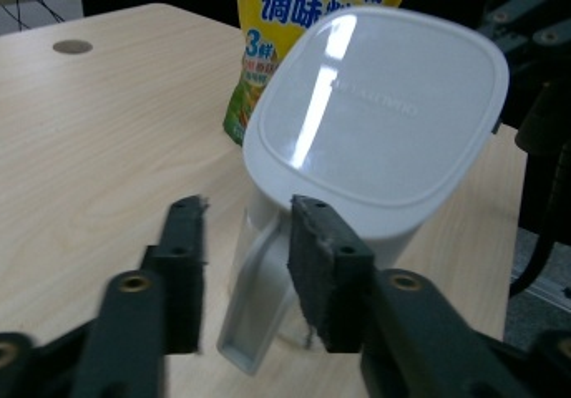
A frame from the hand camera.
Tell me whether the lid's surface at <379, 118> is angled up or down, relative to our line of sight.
up
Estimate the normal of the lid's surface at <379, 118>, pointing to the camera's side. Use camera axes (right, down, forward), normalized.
(-0.05, -0.32, -0.95)
